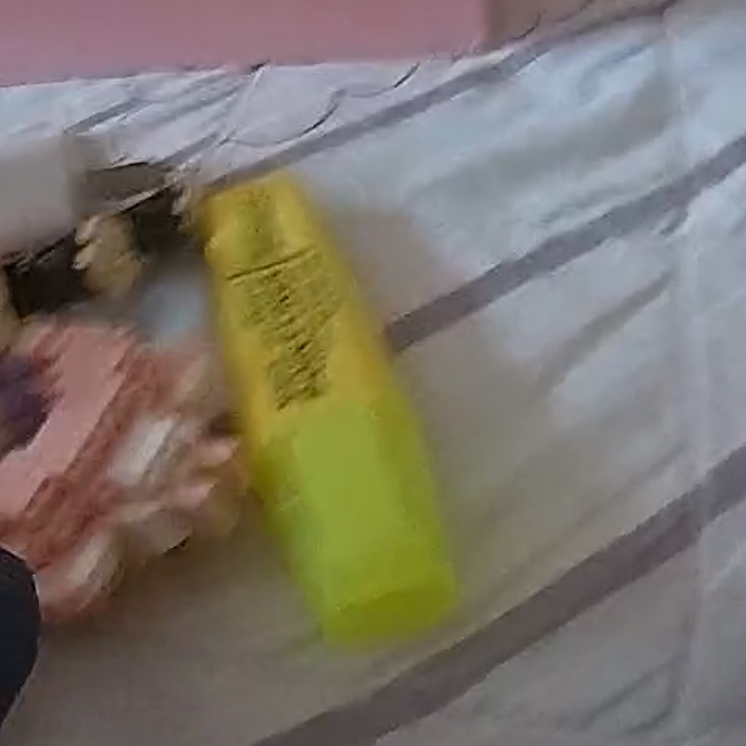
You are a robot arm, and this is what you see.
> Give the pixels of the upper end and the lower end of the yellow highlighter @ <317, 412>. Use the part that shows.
<254, 179> and <387, 642>
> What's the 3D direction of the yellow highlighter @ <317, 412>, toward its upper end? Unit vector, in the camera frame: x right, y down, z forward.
[-0.24, -0.67, 0.70]
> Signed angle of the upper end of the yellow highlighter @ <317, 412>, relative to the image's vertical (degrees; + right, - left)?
-16
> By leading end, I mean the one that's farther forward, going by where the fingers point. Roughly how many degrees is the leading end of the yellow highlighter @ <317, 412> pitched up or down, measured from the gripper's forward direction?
24° up
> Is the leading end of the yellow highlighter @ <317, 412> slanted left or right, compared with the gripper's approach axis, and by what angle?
18° left
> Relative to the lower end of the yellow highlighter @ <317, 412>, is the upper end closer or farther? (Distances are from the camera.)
farther
